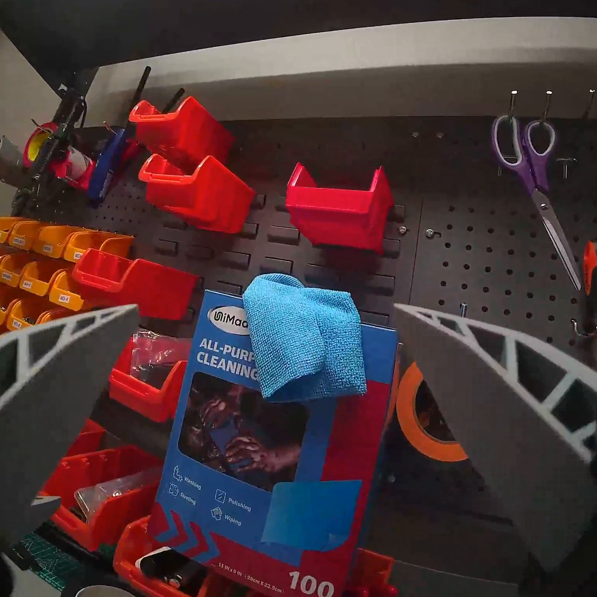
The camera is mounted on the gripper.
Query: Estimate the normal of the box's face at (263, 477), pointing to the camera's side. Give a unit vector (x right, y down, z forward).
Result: (-0.29, -0.11, -0.95)
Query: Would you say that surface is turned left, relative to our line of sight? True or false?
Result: True.
